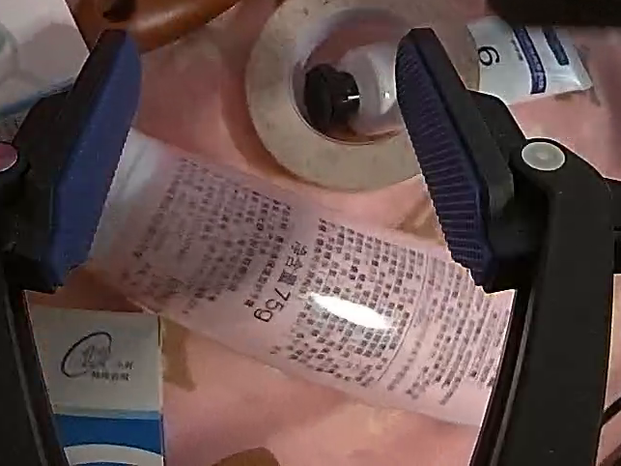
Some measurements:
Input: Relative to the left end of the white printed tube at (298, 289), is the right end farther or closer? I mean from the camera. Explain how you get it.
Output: Ends: right (510, 364); left (100, 181)
Axis, left to right (right, down, forward): [0.85, 0.44, 0.29]
Result: Farther.
